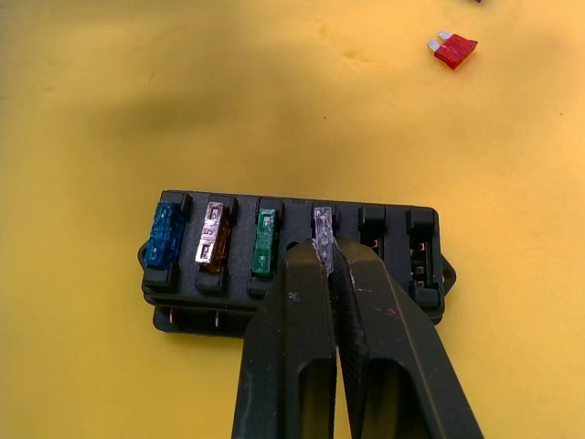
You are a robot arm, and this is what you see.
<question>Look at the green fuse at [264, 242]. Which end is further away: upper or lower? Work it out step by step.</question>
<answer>Ends: upper [267, 209]; lower [262, 275]
Axis, lower to upper (right, down, forward): x=0.04, y=-0.94, z=0.35
Result: the upper end</answer>
